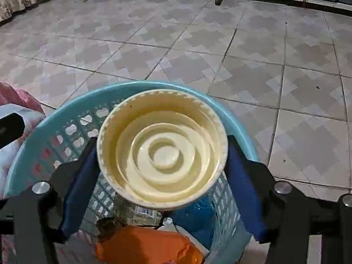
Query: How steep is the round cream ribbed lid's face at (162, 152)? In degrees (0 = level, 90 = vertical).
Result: 25 deg.
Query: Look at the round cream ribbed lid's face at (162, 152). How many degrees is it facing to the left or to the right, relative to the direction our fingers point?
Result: 3 deg left.
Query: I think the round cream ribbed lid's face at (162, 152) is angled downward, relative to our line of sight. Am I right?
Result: No.
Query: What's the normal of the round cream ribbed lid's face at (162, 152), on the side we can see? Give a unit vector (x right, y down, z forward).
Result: [0.02, -0.27, -0.96]
